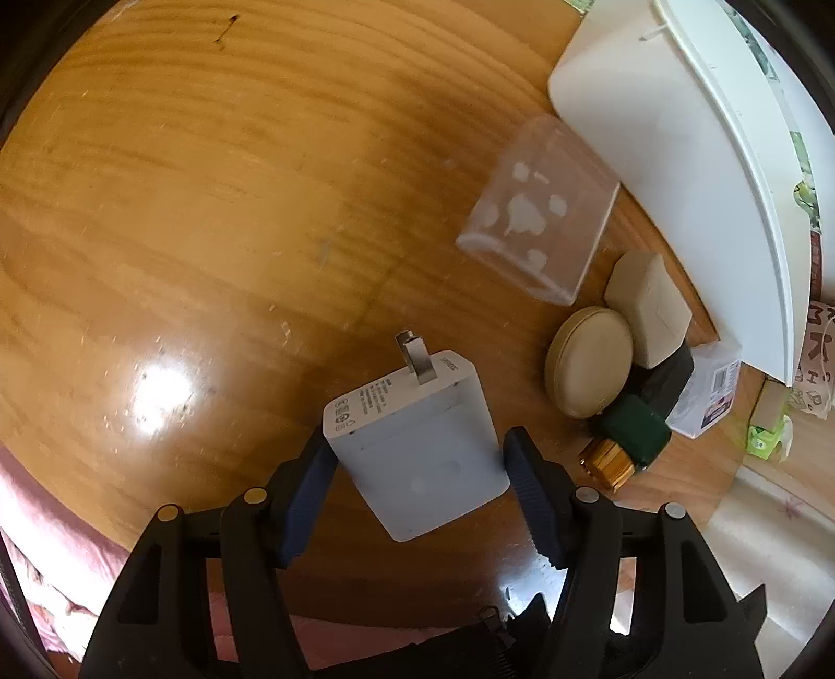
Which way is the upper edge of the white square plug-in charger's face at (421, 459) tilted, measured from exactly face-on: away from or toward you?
Toward me
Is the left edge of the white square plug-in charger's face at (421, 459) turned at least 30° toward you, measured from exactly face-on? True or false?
False
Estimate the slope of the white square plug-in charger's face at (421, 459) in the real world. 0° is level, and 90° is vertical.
3°
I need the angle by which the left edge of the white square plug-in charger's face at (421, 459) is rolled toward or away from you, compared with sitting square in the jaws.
Toward me by 11°
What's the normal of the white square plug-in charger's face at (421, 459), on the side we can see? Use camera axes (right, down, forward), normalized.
[0.20, 0.21, -0.96]
